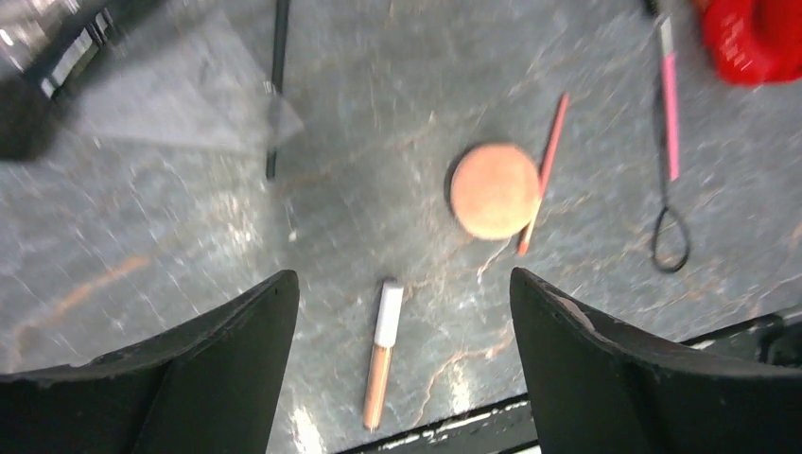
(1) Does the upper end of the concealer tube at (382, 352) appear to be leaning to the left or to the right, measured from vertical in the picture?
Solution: to the right
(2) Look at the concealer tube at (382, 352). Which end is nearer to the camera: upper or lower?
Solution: the upper end
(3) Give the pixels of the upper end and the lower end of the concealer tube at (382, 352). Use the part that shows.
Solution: (394, 281) and (369, 430)
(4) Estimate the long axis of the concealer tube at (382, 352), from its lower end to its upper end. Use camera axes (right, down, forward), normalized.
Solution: x=0.16, y=-0.96, z=-0.23
